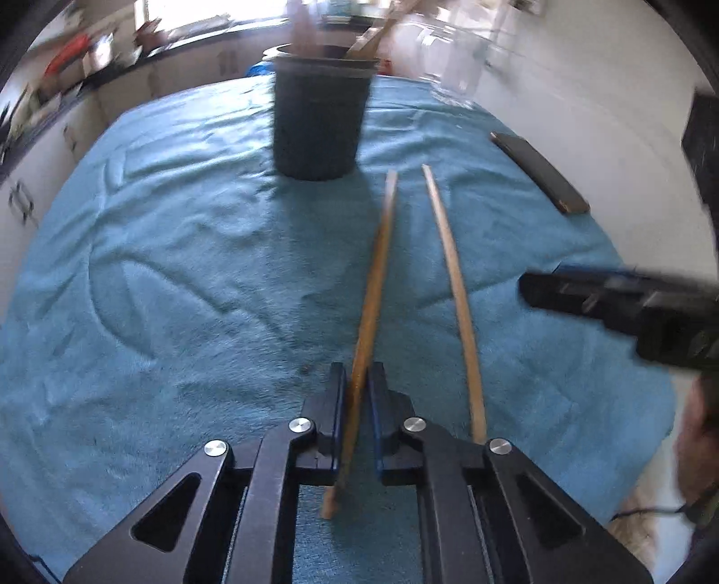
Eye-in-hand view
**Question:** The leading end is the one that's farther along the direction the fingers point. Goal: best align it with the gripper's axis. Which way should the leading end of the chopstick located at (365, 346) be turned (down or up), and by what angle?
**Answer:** turn it down by 43 degrees

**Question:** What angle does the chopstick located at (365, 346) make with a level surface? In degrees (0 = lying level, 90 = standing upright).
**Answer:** 1 degree

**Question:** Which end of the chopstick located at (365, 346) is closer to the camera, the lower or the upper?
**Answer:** lower

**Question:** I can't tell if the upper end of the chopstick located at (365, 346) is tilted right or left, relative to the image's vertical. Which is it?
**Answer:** right

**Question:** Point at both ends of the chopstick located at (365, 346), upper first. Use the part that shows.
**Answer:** (393, 169) and (333, 520)

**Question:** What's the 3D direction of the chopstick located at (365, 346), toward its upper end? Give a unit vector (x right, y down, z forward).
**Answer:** x=0.16, y=-0.82, z=0.55

